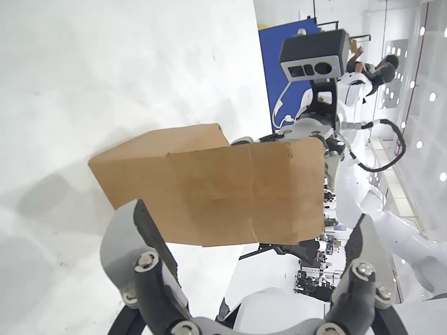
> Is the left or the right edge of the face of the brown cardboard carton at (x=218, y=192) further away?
the left edge
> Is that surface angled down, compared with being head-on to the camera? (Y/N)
Y
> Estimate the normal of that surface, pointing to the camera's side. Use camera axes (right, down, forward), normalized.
[-0.32, 0.35, -0.88]
